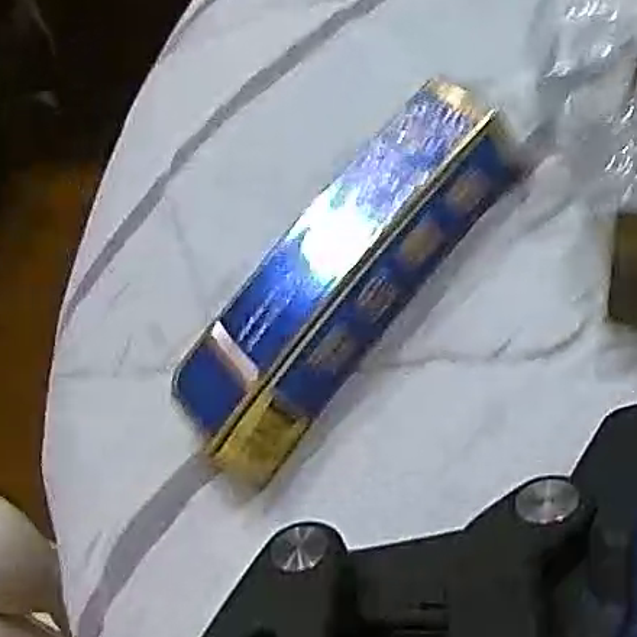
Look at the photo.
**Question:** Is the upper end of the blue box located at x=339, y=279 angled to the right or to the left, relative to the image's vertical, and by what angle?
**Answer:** 37 degrees right

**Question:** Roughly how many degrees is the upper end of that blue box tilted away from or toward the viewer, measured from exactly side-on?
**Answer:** 5 degrees away

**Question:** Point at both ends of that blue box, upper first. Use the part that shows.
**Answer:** x=484, y=104 and x=212, y=461

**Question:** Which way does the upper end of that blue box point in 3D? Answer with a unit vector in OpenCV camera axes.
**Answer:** (0.64, -0.77, 0.04)

